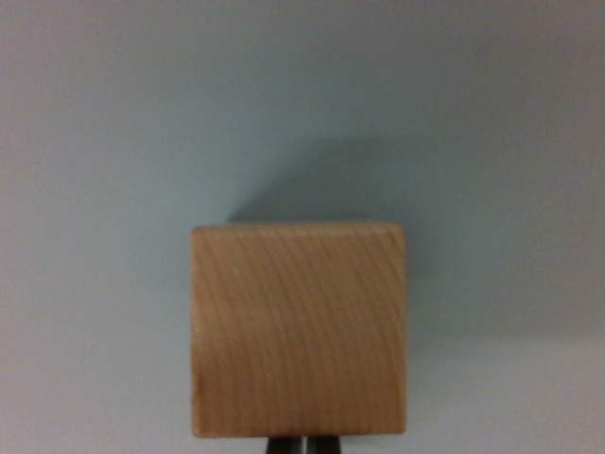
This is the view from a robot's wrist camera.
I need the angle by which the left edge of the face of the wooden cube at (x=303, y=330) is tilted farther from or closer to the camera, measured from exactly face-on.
0 deg
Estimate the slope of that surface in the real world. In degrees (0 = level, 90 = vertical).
1 deg
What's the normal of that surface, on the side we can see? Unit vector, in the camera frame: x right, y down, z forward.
x=0.00, y=0.06, z=-1.00
